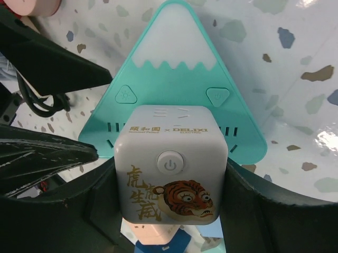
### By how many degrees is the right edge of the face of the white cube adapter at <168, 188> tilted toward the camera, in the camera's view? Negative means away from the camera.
2

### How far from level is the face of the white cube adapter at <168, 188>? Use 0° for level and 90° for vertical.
32 degrees.

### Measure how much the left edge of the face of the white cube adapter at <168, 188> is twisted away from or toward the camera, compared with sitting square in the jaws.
0 degrees.

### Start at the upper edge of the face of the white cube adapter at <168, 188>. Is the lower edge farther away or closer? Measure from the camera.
Farther away.

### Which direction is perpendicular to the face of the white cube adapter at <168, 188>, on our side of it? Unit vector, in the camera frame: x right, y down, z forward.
x=-0.03, y=0.33, z=-0.94

